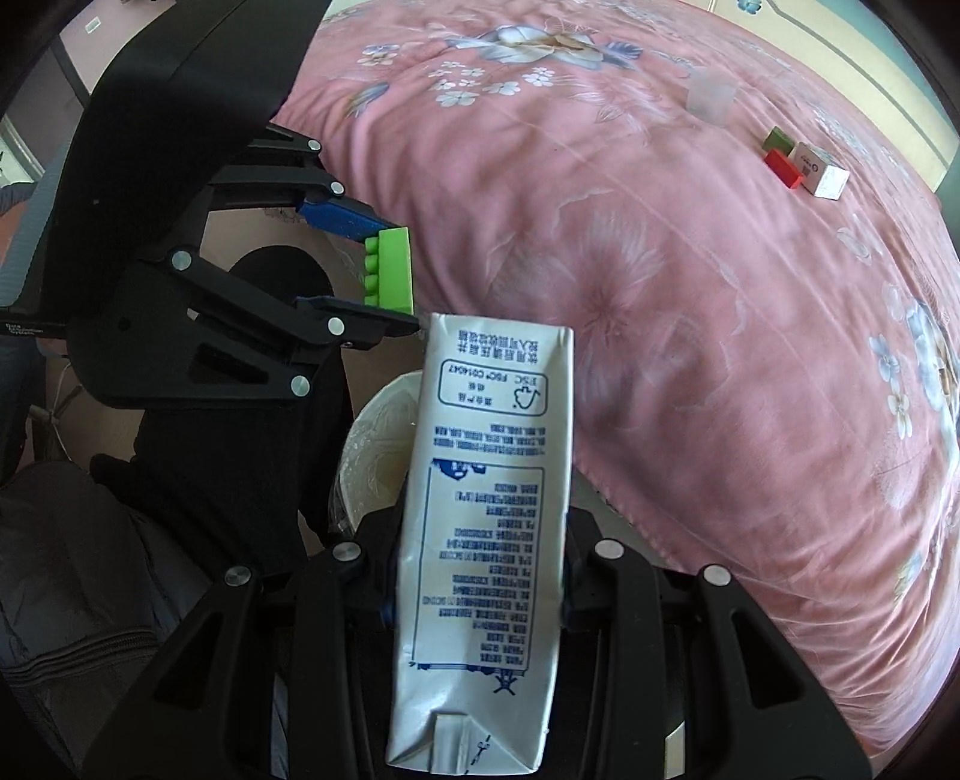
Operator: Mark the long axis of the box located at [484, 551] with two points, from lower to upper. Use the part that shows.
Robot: [457, 775] and [504, 317]
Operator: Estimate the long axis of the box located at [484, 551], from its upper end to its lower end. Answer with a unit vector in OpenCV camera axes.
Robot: (-0.10, 0.93, -0.35)
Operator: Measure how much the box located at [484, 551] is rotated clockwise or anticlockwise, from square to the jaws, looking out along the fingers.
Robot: Clockwise by 7 degrees
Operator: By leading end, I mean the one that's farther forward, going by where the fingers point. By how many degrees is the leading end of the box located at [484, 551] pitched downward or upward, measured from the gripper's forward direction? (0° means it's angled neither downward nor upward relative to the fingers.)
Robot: Upward by 55 degrees
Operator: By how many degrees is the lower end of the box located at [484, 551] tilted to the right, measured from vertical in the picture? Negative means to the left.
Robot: -6
